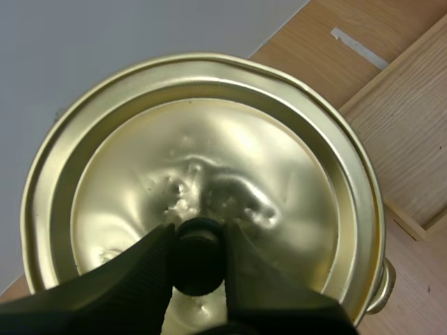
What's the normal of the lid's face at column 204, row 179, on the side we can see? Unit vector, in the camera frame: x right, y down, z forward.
[-0.03, 0.04, -1.00]
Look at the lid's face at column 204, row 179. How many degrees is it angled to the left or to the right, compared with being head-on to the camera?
6 degrees to the left
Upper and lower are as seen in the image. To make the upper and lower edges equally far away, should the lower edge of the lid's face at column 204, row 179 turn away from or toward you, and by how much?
turn it 5 degrees toward me
